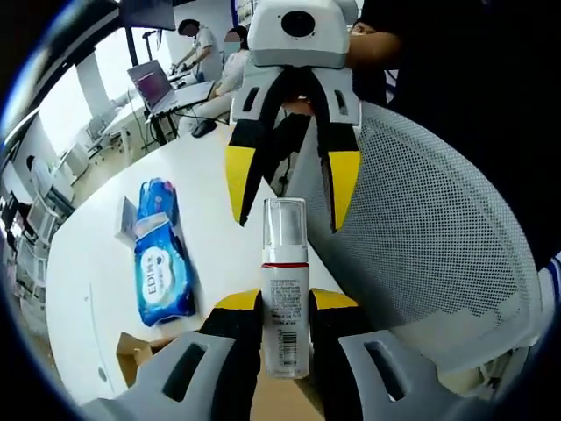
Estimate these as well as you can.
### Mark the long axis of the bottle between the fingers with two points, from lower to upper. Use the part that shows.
(x=289, y=379) and (x=281, y=197)

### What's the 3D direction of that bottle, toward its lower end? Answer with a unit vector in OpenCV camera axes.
[0.03, 0.93, -0.37]

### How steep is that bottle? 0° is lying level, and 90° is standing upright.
14°

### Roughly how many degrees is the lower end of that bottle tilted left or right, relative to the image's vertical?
Right by 2°

